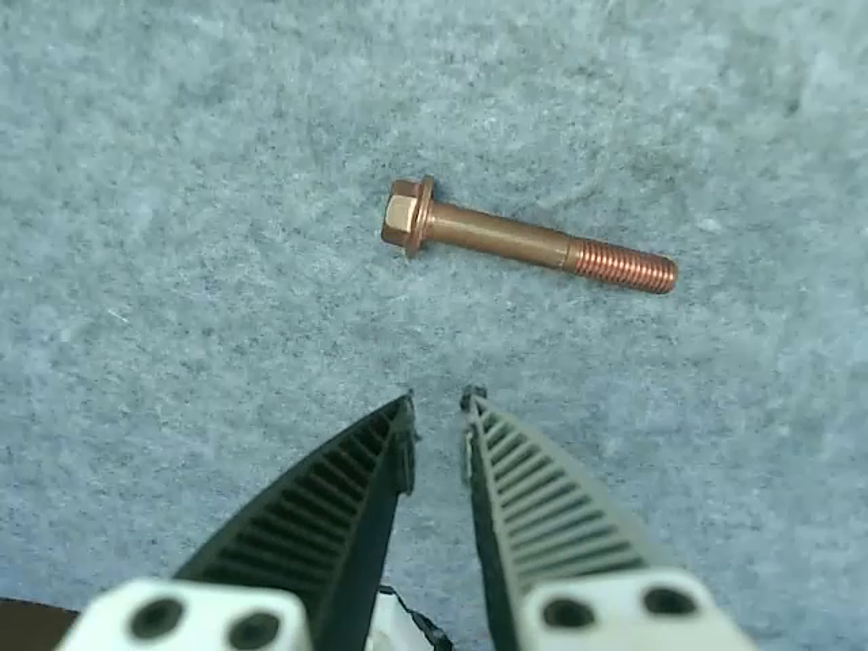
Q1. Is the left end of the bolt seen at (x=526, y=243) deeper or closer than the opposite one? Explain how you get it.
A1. Ends: left (x=385, y=208); right (x=676, y=279)
Axis, right to left (right, down, forward): x=-0.97, y=-0.21, z=-0.15
Result: closer

